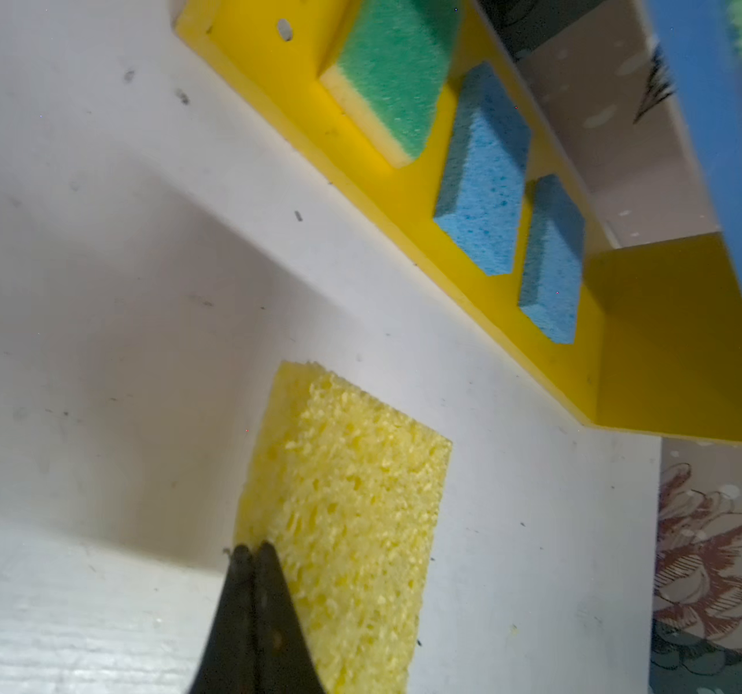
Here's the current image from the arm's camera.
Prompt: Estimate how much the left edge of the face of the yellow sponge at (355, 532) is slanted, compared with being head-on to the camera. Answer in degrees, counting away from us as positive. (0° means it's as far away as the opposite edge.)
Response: -48

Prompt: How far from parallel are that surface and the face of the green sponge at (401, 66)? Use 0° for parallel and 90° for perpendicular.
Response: 2°

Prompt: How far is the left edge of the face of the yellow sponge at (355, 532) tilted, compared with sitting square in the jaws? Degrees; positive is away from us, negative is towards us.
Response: -31

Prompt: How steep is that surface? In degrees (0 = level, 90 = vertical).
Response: 2°

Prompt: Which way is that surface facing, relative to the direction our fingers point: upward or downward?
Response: up

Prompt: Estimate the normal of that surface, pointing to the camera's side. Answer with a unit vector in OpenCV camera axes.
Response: (0.75, -0.06, -0.66)

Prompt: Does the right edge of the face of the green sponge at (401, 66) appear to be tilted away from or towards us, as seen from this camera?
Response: away

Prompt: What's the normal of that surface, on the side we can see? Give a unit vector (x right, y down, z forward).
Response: (0.76, -0.03, -0.64)

